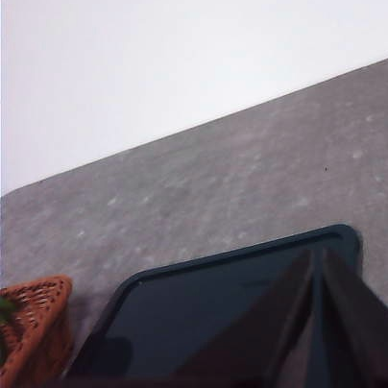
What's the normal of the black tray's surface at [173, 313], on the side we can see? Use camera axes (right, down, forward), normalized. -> [-0.51, -0.76, -0.40]
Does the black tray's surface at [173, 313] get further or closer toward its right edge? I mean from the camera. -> Closer.
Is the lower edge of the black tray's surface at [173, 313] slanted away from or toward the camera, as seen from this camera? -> Toward the camera.
